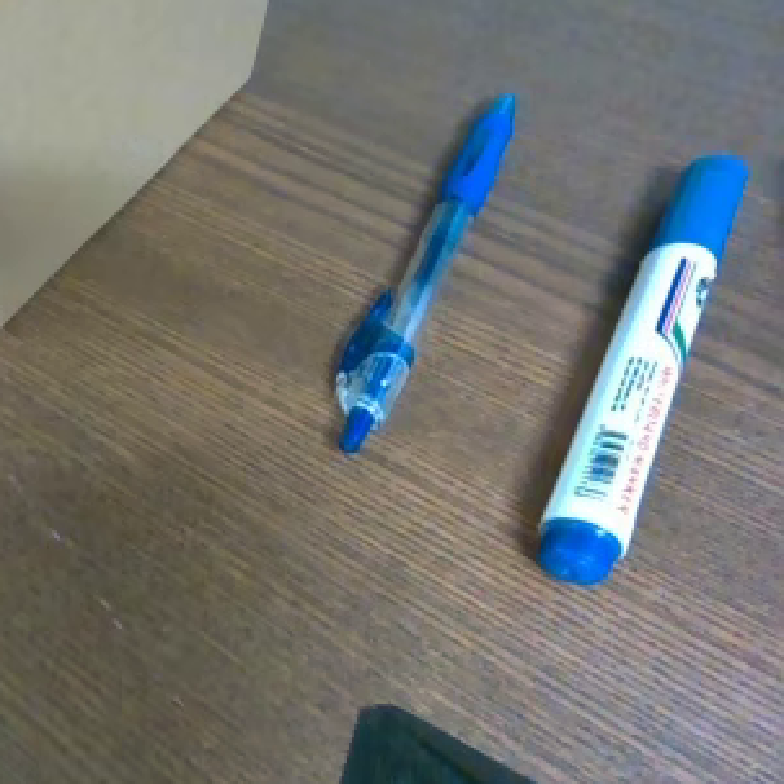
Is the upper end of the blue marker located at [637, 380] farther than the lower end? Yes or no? yes
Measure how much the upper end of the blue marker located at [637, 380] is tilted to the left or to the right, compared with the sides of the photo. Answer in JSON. {"direction": "right", "degrees": 20}
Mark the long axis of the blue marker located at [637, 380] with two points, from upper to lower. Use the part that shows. [721, 156] and [564, 580]
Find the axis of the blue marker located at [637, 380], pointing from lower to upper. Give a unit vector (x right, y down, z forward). x=0.32, y=-0.70, z=0.64
